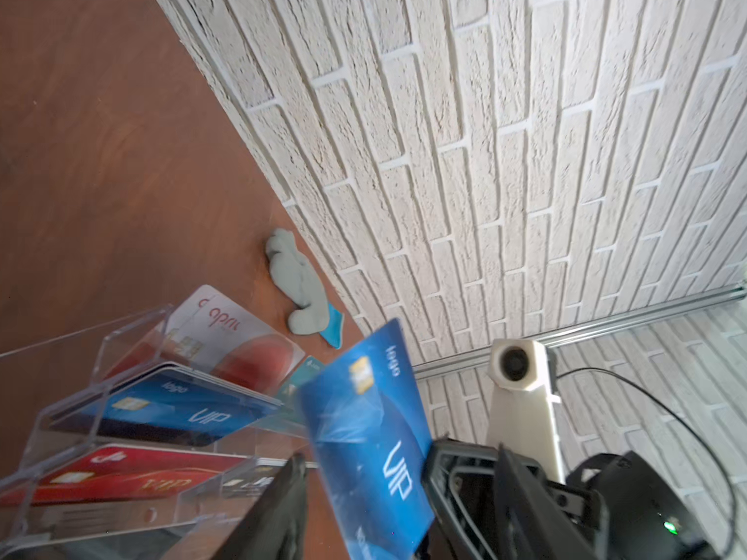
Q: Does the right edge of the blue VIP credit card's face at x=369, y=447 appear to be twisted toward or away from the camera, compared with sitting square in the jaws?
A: away from the camera
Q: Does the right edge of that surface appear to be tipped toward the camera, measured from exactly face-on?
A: no
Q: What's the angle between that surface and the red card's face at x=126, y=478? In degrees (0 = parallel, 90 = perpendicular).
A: 59°
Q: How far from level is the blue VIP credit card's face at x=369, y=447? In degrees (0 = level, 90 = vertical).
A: 34°
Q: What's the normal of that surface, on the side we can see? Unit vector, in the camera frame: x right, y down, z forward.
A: (0.69, -0.12, -0.72)
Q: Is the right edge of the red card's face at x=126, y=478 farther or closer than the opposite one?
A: farther
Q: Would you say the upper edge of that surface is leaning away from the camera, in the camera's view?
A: no
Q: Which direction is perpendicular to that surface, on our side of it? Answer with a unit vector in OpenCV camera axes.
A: (0.31, 0.77, -0.56)
